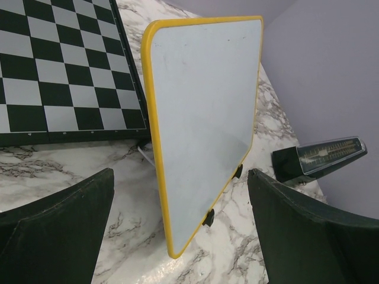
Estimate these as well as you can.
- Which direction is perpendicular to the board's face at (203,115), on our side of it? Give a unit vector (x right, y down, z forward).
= x=0.87, y=0.20, z=-0.45
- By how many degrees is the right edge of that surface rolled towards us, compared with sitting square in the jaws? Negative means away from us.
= -61
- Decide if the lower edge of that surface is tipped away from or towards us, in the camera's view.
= Away
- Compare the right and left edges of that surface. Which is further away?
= Right
